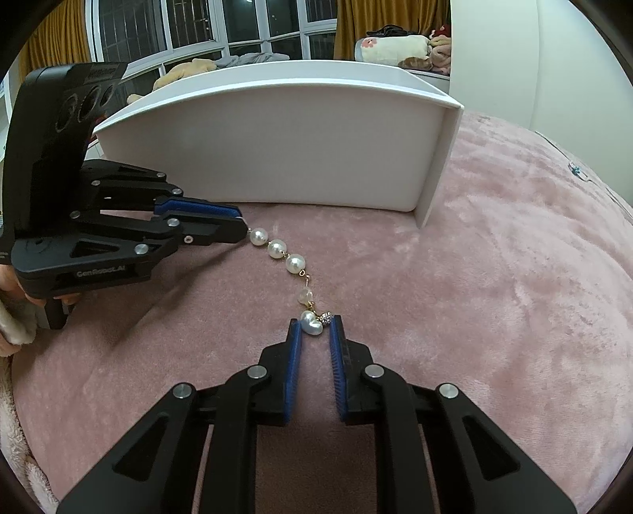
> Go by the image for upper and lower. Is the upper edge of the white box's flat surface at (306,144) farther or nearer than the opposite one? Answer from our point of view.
nearer
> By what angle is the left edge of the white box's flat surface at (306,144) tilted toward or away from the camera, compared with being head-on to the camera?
away by 8 deg
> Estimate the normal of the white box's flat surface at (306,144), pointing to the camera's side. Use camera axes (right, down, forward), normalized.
(-0.09, 0.84, -0.54)
